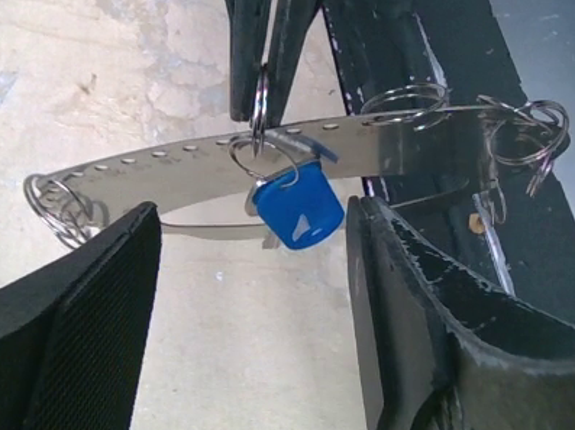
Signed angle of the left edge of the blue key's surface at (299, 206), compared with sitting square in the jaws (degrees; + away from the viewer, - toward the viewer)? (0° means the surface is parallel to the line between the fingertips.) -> 6
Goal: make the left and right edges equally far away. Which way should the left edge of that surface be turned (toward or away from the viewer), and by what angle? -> Turn it toward the viewer by 5 degrees.
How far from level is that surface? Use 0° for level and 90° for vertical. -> 19 degrees.
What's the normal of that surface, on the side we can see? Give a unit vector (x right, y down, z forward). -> x=-0.10, y=0.03, z=-0.99
